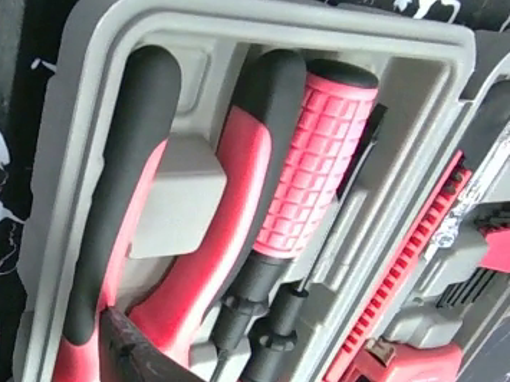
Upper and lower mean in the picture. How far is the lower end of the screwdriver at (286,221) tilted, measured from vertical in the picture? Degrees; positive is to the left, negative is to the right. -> 27
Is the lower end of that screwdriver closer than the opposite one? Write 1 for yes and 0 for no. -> 0
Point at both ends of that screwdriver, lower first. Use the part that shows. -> (216,360) and (362,68)
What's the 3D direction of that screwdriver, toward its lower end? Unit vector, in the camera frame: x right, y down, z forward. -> [-0.35, 0.85, 0.40]
